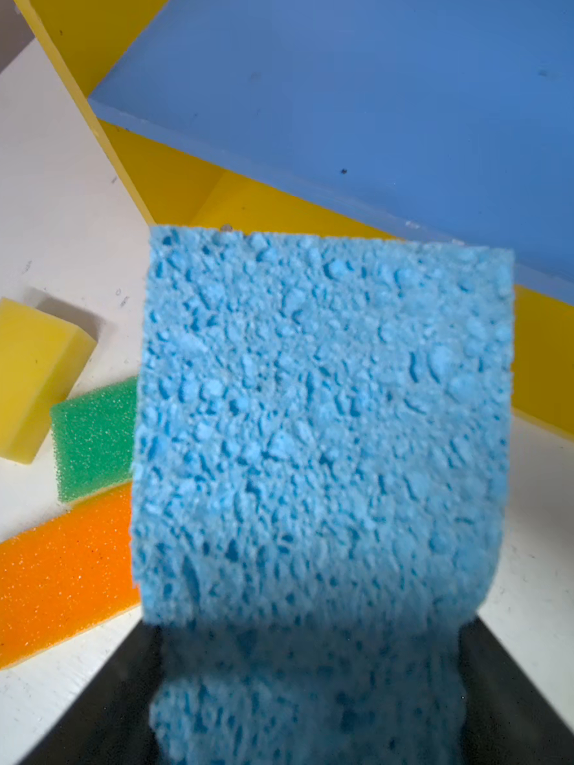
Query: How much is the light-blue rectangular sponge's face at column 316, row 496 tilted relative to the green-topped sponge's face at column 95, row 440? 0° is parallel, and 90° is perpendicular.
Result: 15°
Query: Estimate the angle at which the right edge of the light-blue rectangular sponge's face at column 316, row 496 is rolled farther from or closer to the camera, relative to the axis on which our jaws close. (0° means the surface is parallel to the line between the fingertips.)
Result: 0°
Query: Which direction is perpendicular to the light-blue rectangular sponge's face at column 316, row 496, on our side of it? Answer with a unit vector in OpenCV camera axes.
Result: (-0.04, -0.07, -1.00)
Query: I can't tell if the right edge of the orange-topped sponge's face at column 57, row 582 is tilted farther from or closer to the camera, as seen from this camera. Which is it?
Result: closer
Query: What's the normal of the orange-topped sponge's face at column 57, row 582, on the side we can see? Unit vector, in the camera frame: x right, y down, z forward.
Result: (-0.10, -0.32, -0.94)
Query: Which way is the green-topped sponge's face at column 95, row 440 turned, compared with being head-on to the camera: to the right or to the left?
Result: left
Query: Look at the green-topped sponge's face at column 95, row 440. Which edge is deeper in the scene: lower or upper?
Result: upper
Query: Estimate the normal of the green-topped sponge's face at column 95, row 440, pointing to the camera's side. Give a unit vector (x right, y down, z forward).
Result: (-0.11, -0.31, -0.94)
